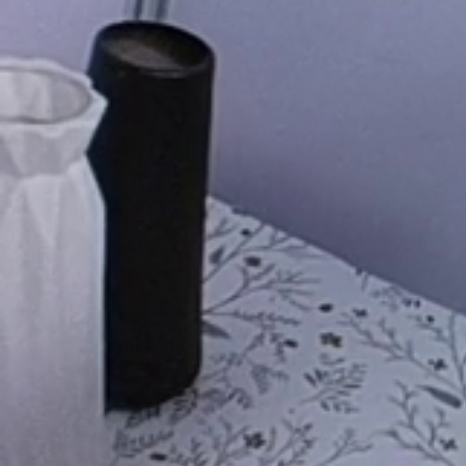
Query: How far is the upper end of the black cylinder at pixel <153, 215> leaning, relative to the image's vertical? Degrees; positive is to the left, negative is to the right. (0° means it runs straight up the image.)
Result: -1
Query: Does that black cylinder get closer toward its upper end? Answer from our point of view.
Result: Yes.
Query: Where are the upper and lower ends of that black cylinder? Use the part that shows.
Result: <166, 25> and <157, 407>
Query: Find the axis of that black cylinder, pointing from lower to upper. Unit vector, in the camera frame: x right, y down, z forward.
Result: [0.07, -0.88, -0.47]
